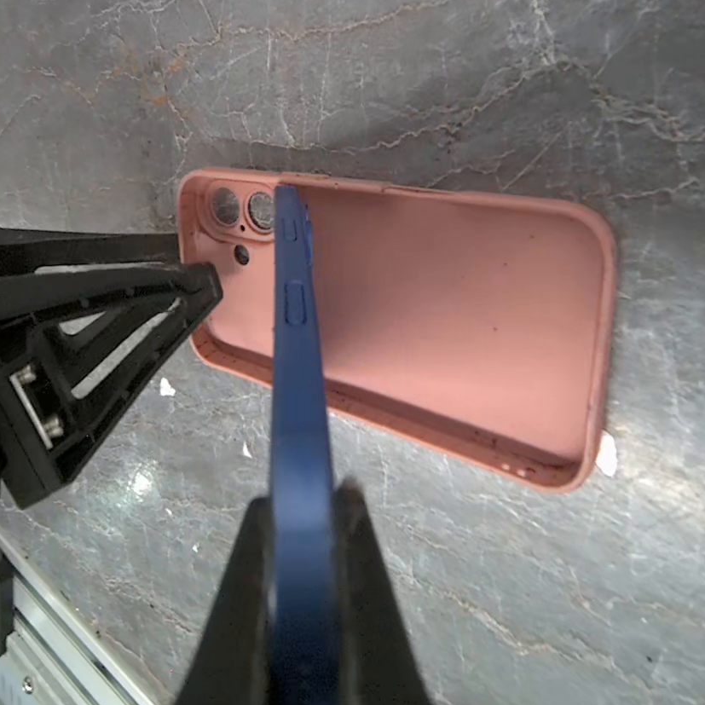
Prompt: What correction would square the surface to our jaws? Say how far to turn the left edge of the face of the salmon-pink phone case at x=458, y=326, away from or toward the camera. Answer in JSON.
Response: {"turn": "toward", "degrees": 36}

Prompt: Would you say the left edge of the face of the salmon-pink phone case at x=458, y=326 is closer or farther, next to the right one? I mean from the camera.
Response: farther

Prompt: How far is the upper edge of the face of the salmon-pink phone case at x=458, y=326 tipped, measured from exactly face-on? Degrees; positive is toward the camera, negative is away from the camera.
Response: 19

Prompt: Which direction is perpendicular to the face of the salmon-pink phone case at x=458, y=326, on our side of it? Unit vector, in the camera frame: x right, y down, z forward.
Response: x=-0.52, y=0.34, z=-0.79

